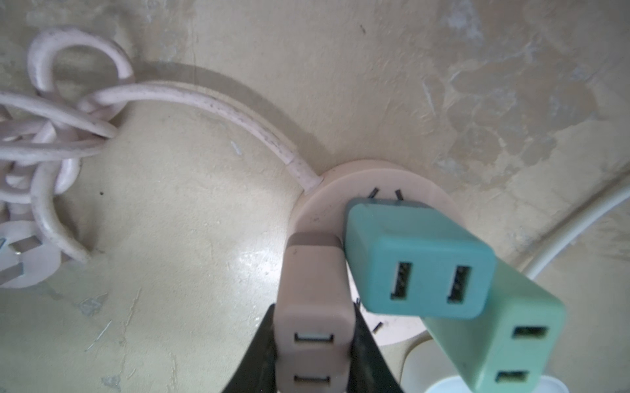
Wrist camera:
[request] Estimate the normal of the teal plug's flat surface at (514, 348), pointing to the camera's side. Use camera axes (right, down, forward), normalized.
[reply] [-0.02, 0.23, -0.97]
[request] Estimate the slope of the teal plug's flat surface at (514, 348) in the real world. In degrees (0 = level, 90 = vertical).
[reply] 4°
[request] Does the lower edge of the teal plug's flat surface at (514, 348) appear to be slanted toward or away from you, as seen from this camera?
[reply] away
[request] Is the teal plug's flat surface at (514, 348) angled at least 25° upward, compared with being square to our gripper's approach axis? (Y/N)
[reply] N
